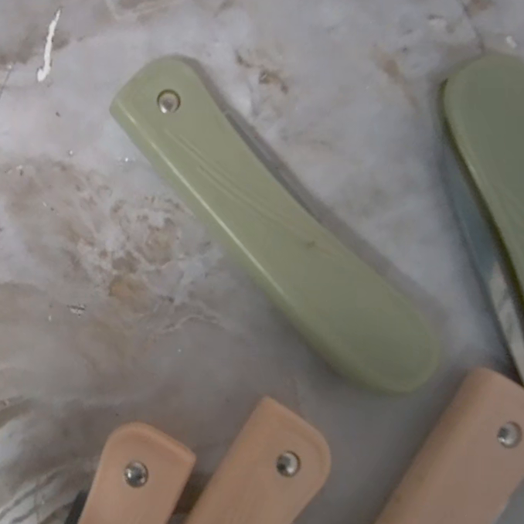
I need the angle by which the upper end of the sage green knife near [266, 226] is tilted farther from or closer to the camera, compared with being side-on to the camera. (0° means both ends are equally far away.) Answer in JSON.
{"direction": "closer", "degrees": 2}
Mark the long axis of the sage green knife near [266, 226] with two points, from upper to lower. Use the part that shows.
[132, 75] and [413, 390]
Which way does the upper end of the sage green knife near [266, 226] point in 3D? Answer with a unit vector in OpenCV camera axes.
x=-0.67, y=-0.74, z=-0.08
